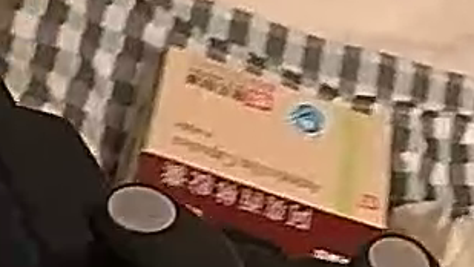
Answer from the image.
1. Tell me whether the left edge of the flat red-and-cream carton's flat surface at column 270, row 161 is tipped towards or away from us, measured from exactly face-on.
Towards us
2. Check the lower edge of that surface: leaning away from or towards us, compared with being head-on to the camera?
Towards us
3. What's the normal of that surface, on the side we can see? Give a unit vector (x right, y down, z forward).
(0.44, -0.49, -0.76)
